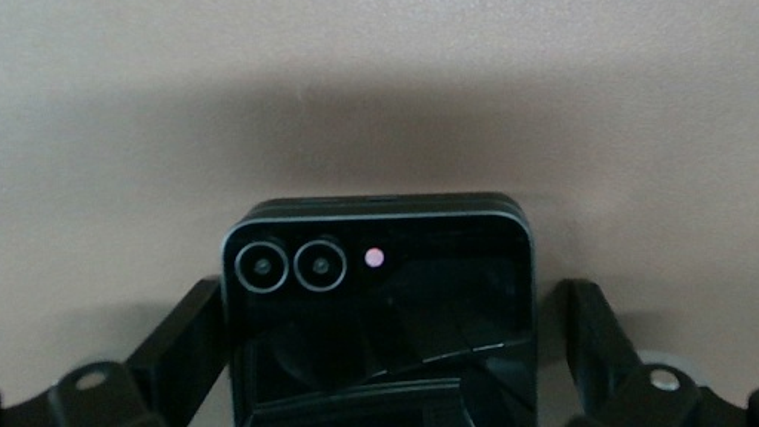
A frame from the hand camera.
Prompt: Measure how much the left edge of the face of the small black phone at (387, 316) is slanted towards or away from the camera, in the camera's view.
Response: away from the camera by 4 deg

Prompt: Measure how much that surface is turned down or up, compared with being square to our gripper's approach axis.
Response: up by 3 deg

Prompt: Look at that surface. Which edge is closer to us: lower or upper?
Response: the upper edge

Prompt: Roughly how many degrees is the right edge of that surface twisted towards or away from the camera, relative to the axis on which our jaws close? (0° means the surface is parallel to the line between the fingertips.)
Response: away from the camera by 1 deg

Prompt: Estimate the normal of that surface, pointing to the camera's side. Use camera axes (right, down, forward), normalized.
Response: [-0.08, 0.27, -0.96]

